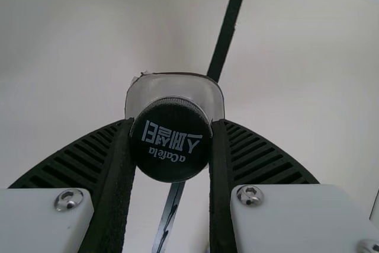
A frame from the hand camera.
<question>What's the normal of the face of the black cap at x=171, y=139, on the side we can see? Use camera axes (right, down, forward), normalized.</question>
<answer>(-0.03, 0.20, -0.98)</answer>
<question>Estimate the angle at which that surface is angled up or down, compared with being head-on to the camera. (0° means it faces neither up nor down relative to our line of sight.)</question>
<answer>15 degrees down</answer>
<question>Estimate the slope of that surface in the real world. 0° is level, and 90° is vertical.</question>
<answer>9 degrees</answer>
